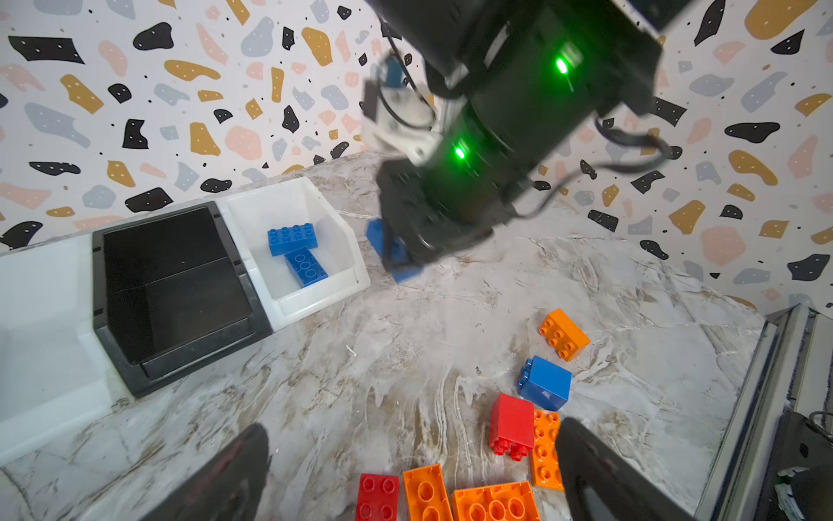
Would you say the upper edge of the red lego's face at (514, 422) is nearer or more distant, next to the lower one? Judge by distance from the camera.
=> More distant.
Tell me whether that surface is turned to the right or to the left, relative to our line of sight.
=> Right.
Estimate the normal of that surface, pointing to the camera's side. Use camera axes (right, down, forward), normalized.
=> [0.08, -0.72, -0.69]
